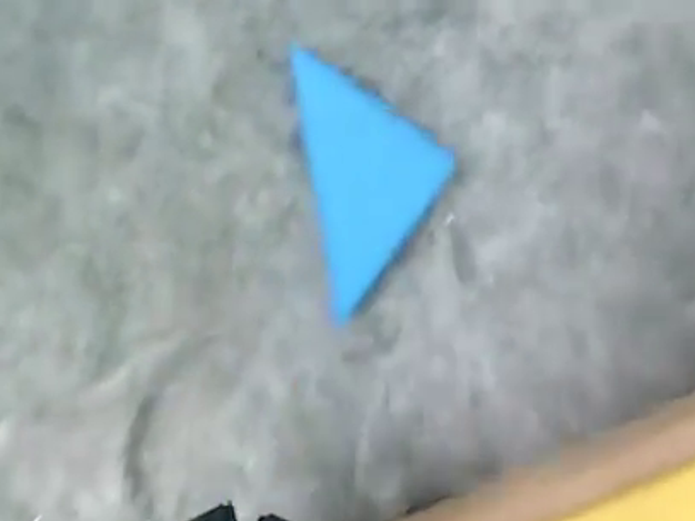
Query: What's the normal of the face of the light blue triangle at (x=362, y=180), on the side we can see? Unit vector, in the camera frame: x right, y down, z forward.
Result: [0.06, 0.11, -0.99]
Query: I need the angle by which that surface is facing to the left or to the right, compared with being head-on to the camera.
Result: 4 degrees to the right
